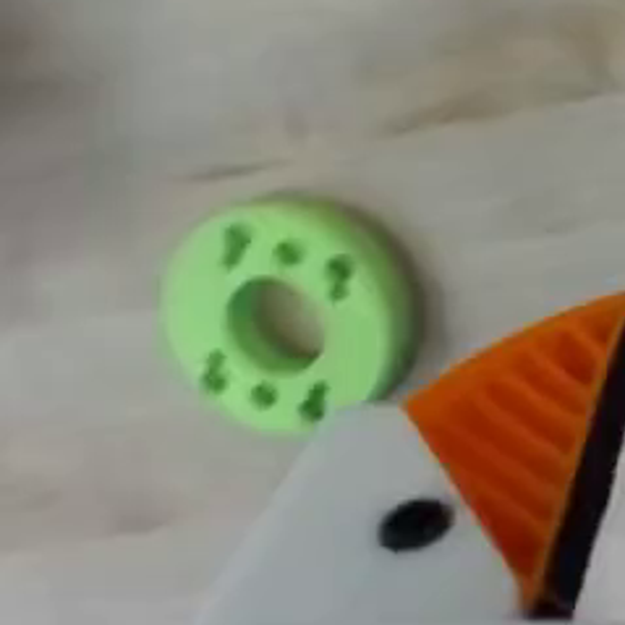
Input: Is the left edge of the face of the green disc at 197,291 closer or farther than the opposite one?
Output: Farther
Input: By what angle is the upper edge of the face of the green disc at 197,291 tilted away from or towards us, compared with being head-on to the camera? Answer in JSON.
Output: {"direction": "towards", "degrees": 19}
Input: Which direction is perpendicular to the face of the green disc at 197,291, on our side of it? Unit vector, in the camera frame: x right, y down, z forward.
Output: (-0.52, 0.28, -0.81)
